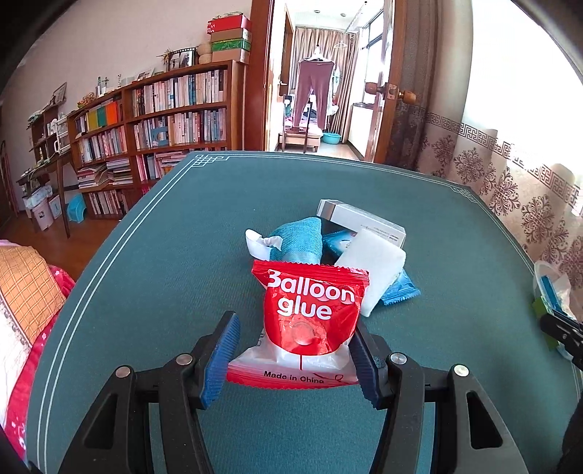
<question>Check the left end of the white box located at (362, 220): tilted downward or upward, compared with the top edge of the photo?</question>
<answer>Upward</answer>
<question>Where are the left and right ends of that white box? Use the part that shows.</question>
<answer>(318, 205) and (405, 237)</answer>
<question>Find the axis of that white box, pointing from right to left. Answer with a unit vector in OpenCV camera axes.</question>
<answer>[-0.87, -0.33, 0.36]</answer>
